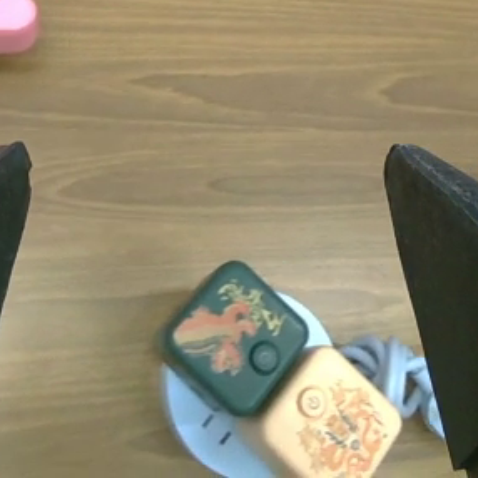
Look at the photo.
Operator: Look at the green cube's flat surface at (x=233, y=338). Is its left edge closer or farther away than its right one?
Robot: Closer.
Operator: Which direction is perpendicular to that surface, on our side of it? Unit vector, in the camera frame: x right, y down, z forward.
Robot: [0.25, -0.17, -0.95]
